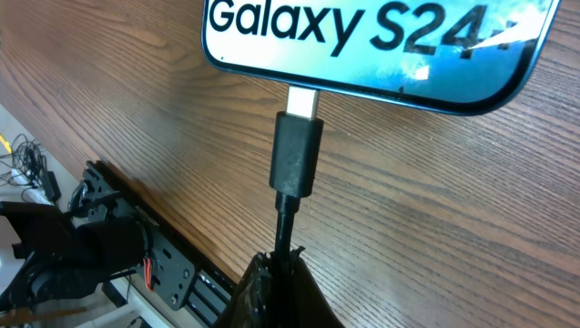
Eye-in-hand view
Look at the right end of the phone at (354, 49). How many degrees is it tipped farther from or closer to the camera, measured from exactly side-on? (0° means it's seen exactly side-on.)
closer by 22°
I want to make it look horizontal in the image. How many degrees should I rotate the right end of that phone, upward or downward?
turn it up by 4°
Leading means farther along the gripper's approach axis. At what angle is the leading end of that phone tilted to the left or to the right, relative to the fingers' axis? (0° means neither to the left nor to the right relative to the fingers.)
left by 61°
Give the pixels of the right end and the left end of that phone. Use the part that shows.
(536, 63) and (202, 39)
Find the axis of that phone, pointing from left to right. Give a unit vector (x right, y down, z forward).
[0.88, 0.24, -0.42]
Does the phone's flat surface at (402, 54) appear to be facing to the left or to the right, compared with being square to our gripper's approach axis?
left
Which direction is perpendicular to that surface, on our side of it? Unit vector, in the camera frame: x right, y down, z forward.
[-0.46, 0.13, -0.88]
